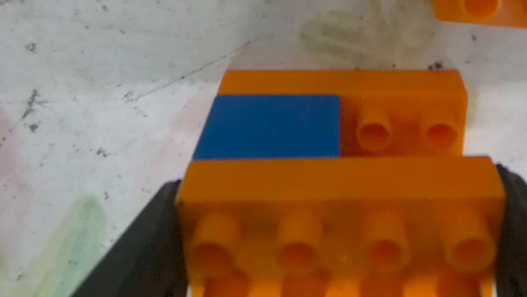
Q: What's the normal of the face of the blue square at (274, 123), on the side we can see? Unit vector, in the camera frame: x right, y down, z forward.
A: (-0.08, -0.74, -0.67)
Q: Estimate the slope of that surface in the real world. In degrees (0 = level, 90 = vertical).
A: 89 degrees
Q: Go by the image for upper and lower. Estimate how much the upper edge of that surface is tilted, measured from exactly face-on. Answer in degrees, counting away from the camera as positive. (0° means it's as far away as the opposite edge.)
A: 50
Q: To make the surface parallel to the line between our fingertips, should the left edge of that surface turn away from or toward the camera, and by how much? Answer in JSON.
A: {"turn": "toward", "degrees": 1}
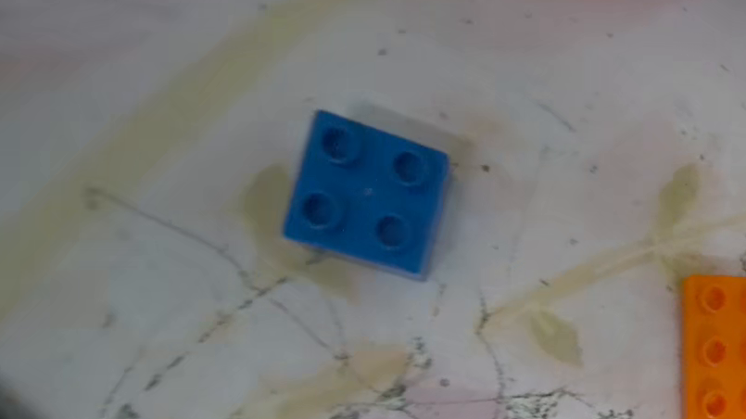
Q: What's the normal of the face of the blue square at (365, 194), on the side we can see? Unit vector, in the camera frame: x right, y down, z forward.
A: (-0.12, -0.22, -0.97)
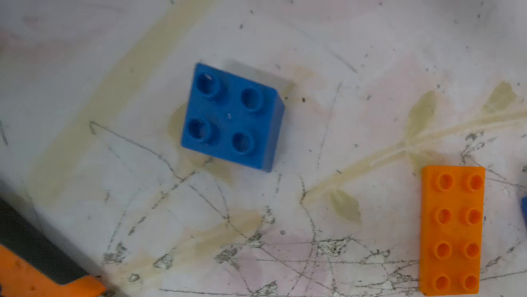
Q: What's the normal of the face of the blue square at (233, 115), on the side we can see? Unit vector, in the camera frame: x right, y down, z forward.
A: (-0.20, -0.14, -0.97)
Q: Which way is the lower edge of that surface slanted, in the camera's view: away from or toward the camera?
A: toward
